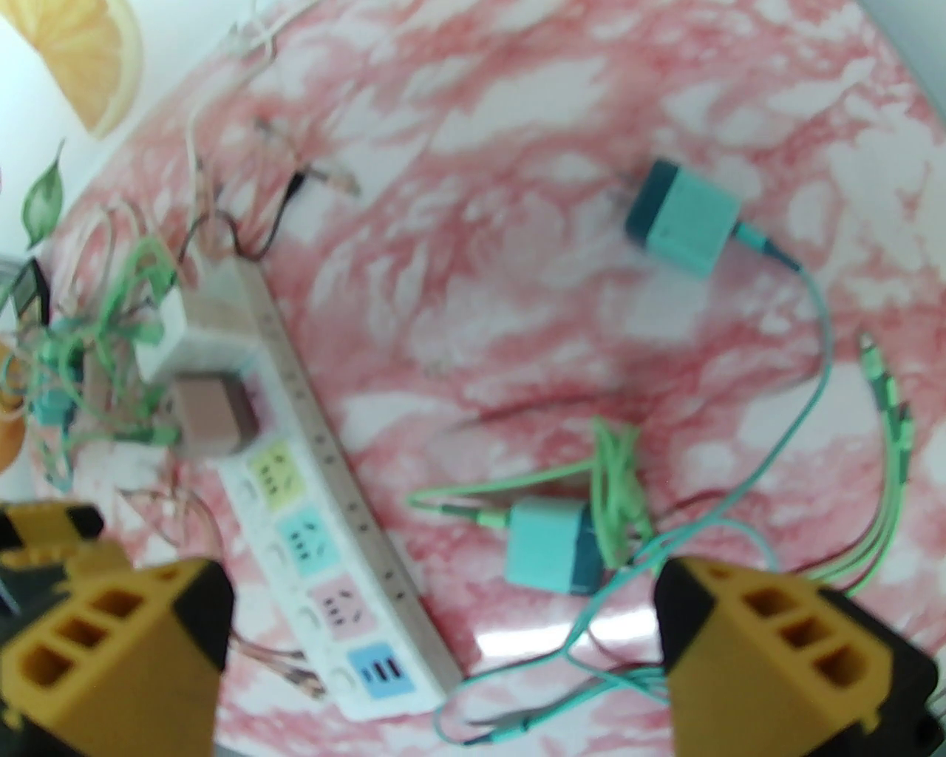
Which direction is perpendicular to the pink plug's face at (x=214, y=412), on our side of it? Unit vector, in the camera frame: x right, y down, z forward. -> [0.70, -0.49, -0.52]
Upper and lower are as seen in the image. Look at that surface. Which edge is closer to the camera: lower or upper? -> Lower
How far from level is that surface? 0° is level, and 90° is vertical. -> 76°
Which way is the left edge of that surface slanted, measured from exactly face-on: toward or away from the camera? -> Toward
